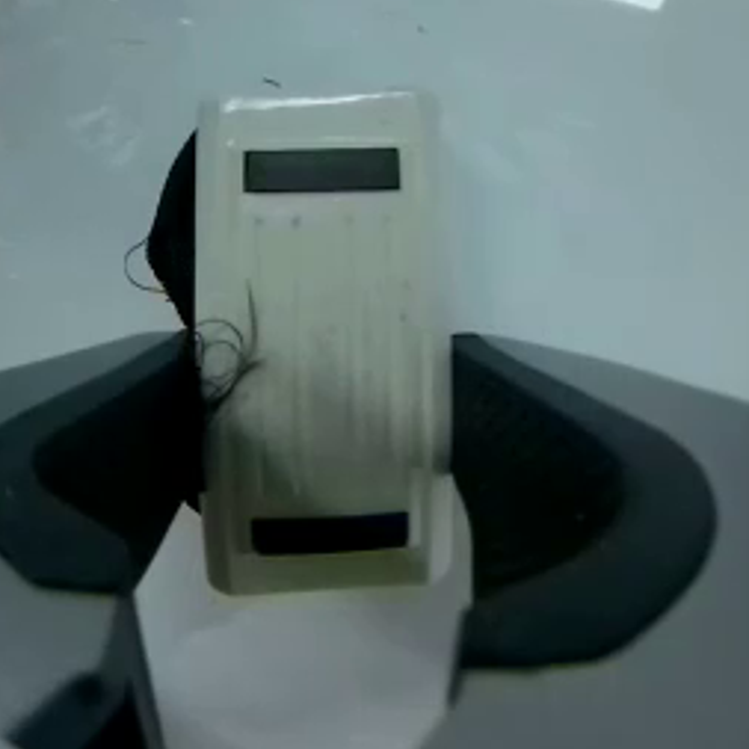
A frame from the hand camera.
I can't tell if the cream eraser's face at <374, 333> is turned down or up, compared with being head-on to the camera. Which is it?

Down

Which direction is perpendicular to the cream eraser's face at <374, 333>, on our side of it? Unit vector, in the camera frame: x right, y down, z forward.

[0.11, 0.28, -0.95]

